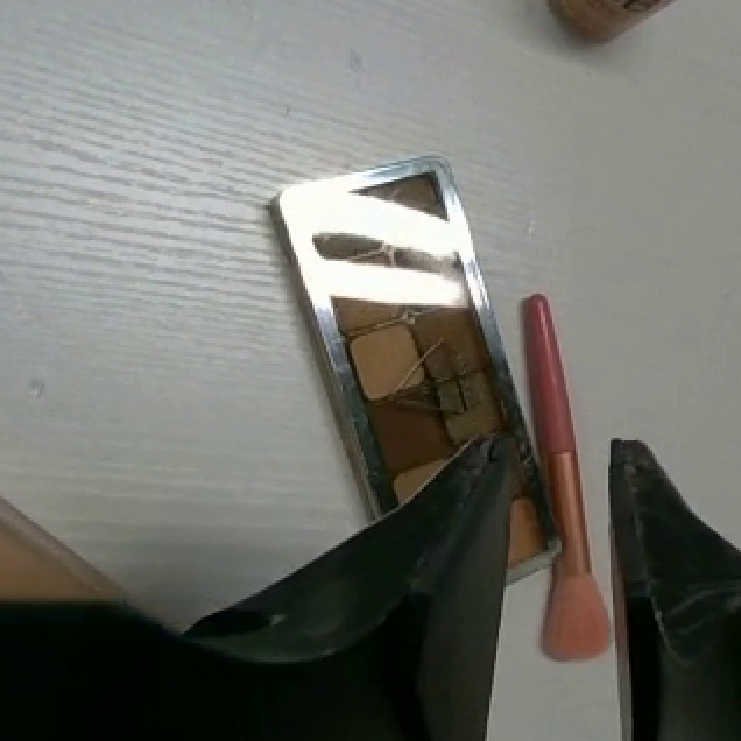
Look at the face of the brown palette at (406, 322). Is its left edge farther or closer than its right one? closer
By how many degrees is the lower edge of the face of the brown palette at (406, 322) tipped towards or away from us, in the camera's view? 3° towards
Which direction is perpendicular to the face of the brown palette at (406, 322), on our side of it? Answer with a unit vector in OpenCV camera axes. x=0.28, y=-0.01, z=-0.96
